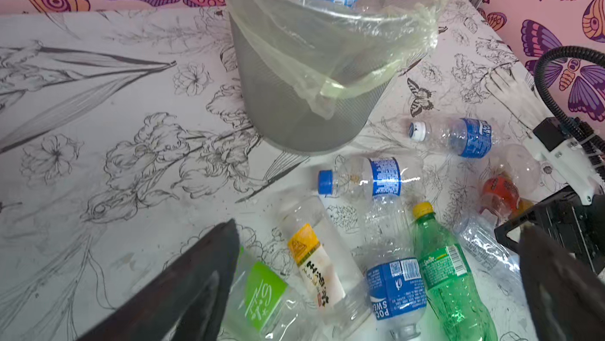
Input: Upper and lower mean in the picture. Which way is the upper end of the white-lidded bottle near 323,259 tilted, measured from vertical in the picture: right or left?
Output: Left
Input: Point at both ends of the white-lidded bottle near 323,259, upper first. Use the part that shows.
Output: 293,201 and 358,326
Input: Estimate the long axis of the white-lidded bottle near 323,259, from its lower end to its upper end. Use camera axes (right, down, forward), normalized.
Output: x=-0.50, y=-0.82, z=0.27
